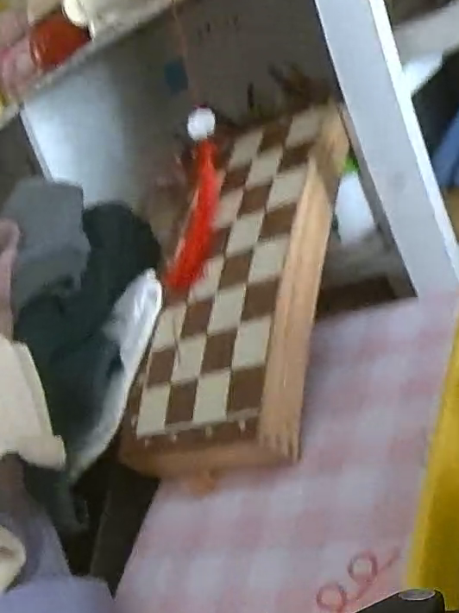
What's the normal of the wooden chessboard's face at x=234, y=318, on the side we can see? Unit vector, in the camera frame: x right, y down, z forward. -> [-0.63, -0.47, -0.62]
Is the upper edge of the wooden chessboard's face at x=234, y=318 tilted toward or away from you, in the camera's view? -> away from me
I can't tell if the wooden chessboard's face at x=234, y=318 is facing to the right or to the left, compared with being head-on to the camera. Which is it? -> to the left
